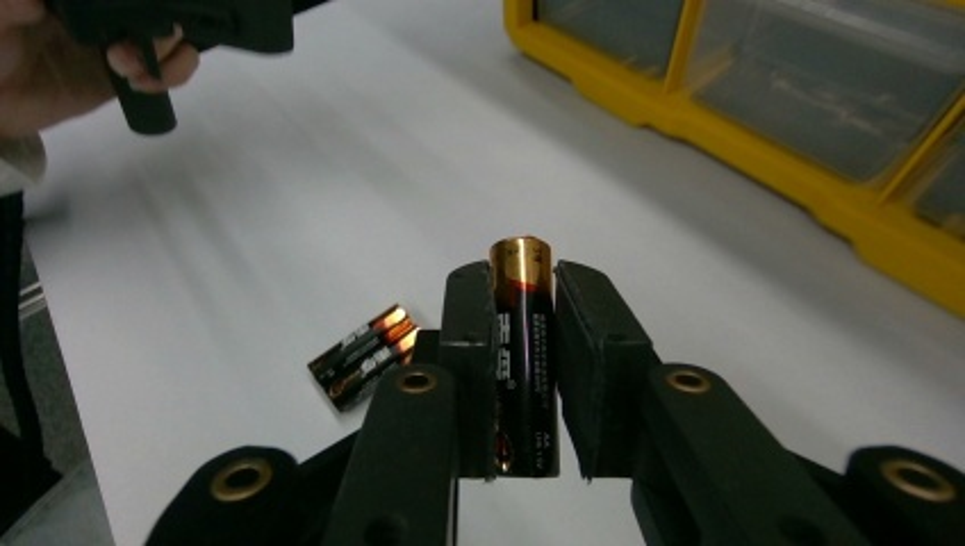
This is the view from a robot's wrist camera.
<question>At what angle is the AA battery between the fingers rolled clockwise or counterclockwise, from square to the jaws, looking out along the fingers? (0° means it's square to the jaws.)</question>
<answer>1 deg counterclockwise</answer>
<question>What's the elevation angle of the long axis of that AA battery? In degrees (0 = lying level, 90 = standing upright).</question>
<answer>15 deg</answer>
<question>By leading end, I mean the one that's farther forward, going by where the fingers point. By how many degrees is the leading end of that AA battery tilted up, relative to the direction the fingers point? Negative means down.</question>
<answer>50</answer>
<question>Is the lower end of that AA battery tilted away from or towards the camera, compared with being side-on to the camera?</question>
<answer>Towards the camera</answer>
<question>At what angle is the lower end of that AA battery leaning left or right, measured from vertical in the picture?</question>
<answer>2 deg right</answer>
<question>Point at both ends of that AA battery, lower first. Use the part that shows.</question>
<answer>(529, 476) and (519, 237)</answer>
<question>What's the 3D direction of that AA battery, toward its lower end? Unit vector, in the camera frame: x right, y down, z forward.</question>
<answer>x=0.01, y=0.93, z=-0.37</answer>
